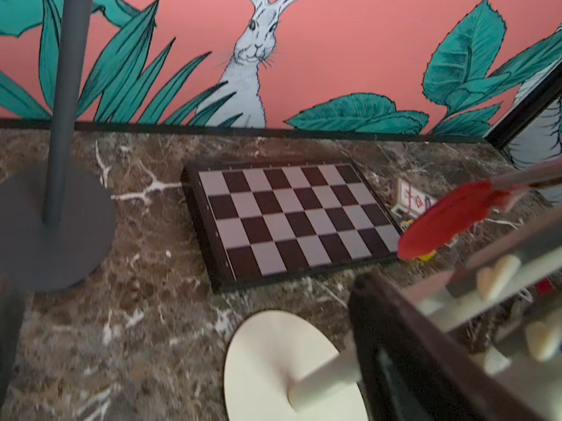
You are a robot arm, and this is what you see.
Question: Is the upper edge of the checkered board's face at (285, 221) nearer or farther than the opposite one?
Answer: Farther

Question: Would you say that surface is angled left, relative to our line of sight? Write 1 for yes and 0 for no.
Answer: 0

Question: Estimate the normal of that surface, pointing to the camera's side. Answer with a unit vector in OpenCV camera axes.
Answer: (0.43, -0.57, -0.70)

